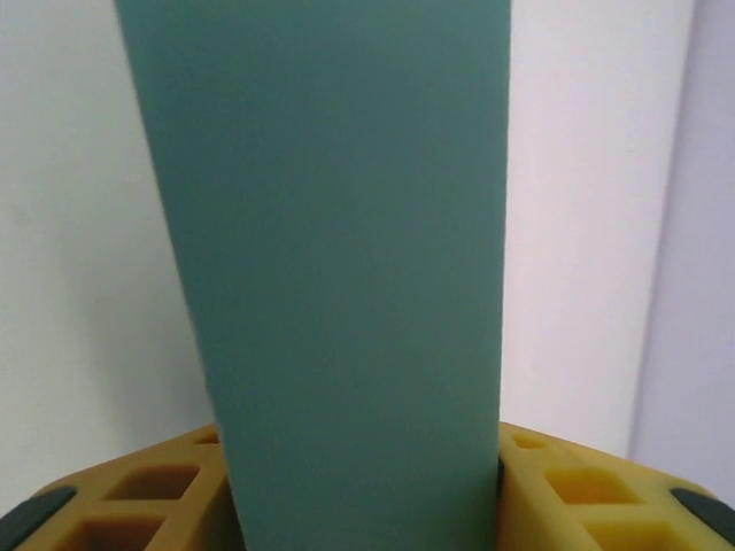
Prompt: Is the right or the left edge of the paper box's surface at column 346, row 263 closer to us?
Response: The left edge

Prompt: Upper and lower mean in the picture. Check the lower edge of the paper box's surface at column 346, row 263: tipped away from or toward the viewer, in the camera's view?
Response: Away from the viewer

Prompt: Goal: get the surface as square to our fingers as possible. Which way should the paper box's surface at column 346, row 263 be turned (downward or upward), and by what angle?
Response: Turn it downward by 10 degrees

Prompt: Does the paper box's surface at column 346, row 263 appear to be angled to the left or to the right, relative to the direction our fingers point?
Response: To the right

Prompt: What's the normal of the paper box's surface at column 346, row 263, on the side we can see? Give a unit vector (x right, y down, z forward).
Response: x=0.18, y=0.27, z=-0.94

